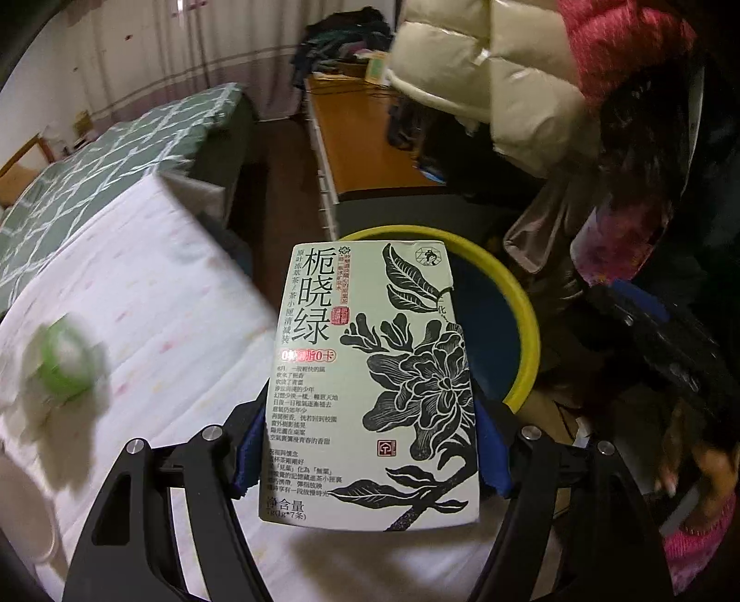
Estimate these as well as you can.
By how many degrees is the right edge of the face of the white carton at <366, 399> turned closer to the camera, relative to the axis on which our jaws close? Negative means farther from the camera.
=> 1
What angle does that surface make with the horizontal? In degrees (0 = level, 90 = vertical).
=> 4 deg
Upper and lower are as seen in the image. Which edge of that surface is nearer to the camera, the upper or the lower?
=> lower
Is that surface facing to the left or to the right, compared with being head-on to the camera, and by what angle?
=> 0 deg
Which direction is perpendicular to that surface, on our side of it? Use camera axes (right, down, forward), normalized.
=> [0.00, -0.54, -0.84]
